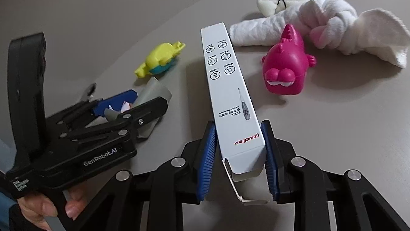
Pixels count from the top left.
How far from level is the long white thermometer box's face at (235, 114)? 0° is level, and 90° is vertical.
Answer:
9°
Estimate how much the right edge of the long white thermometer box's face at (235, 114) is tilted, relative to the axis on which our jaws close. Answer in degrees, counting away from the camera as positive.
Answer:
-9
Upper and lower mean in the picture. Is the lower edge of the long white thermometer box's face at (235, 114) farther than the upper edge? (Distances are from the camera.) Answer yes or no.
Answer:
no
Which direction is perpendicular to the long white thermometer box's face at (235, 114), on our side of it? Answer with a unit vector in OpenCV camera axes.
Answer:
[-0.30, -0.55, -0.78]
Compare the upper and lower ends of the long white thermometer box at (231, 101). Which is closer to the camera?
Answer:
the lower end
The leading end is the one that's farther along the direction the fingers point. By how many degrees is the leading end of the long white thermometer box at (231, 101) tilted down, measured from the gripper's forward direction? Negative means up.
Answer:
-30
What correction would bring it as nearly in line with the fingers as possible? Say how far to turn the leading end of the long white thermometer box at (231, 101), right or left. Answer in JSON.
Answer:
{"turn": "right", "degrees": 15}
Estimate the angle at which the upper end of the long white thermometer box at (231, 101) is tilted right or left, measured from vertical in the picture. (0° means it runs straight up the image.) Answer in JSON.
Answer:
{"direction": "left", "degrees": 14}
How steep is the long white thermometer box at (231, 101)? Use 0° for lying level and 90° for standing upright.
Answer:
1°
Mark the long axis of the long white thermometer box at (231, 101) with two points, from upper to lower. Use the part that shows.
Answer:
(212, 24) and (251, 177)
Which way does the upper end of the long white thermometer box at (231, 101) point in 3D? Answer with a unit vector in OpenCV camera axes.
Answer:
[-0.10, -0.81, 0.58]
